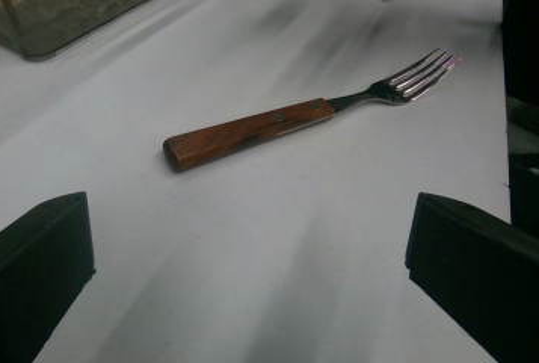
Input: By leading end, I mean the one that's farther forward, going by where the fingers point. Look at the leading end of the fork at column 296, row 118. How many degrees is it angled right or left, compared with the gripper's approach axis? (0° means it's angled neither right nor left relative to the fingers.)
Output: Right by 61 deg
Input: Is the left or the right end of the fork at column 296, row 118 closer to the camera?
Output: The left end
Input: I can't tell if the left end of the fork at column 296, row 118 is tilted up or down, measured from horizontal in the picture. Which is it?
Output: Down
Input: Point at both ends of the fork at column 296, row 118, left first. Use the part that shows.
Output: column 165, row 157 and column 461, row 70
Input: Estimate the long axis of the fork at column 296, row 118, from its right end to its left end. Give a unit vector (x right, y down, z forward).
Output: [-0.79, 0.31, -0.53]
